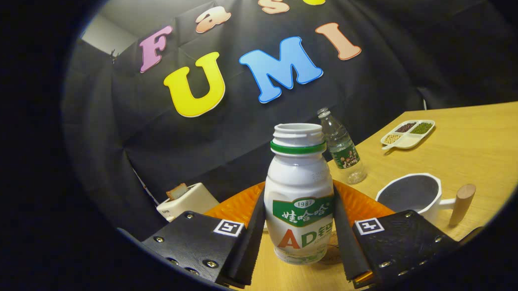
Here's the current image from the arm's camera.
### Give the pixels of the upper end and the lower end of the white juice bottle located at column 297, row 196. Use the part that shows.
column 297, row 123 and column 299, row 264

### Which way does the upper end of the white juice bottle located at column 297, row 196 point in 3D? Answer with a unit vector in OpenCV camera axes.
(0.00, -1.00, -0.06)

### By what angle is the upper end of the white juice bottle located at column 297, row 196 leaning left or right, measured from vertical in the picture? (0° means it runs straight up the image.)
1° left.

